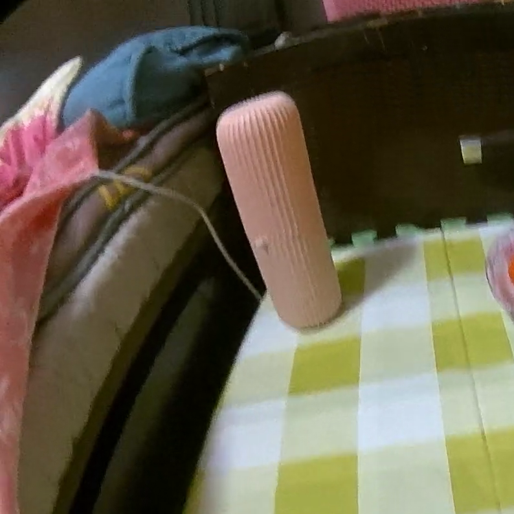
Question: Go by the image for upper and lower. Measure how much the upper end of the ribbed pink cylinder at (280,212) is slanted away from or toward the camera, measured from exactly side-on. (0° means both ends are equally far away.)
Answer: toward by 23 degrees

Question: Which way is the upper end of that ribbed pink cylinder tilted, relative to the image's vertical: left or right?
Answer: left

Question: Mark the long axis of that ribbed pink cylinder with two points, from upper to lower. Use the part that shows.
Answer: (256,97) and (312,327)

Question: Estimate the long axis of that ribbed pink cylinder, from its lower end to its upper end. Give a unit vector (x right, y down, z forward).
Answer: x=-0.30, y=-0.85, z=-0.44

